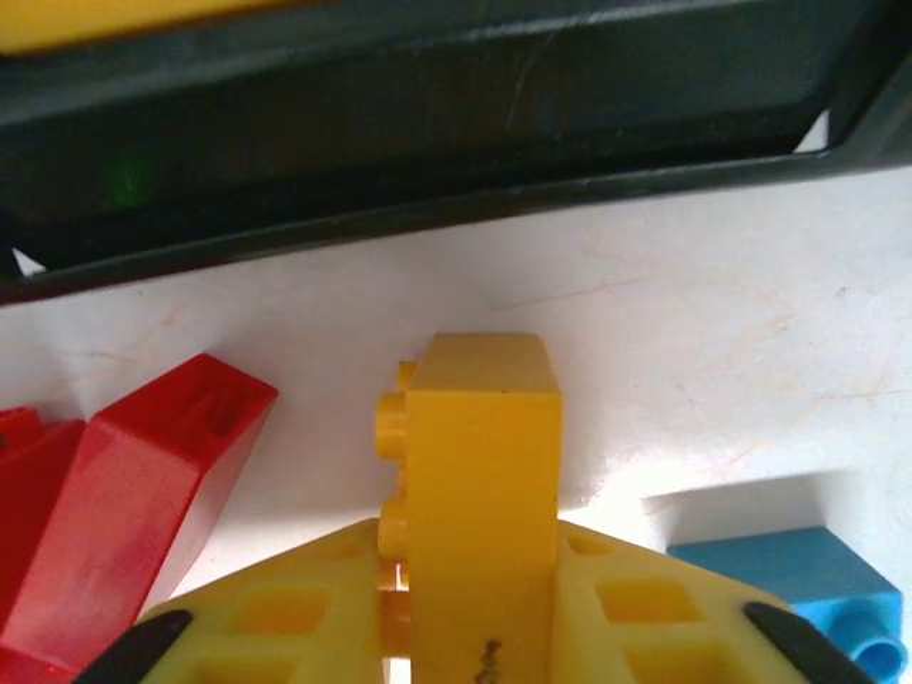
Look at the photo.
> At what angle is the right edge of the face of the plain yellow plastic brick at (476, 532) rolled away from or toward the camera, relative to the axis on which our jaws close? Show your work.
Normal (right, down, forward): x=-0.05, y=0.16, z=-0.99
Line between the fingertips: x=1.00, y=-0.02, z=-0.02
Result: toward the camera by 2 degrees
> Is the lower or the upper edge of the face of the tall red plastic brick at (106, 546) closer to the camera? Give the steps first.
Normal (right, down, forward): x=0.01, y=0.21, z=-0.98
Result: the upper edge
